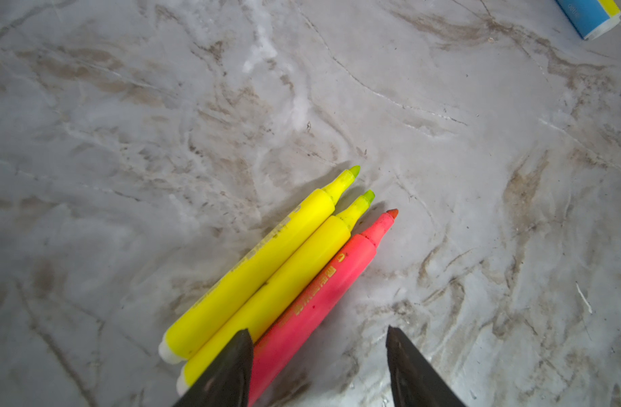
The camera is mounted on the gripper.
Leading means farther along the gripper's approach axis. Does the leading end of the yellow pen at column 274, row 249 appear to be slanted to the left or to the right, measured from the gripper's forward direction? right
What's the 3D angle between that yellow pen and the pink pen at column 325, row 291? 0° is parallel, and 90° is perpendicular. 1 degree
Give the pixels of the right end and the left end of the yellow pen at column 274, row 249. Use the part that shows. column 358, row 165 and column 163, row 360
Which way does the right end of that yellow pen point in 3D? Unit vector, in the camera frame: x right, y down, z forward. [0.71, -0.65, 0.26]
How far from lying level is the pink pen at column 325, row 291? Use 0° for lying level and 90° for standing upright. 1 degree
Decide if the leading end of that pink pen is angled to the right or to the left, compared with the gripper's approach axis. right
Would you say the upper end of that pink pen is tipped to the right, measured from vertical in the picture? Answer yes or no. yes
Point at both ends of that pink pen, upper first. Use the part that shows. column 395, row 208 and column 239, row 394
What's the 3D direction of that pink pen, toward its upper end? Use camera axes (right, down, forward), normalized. [0.70, -0.67, 0.25]
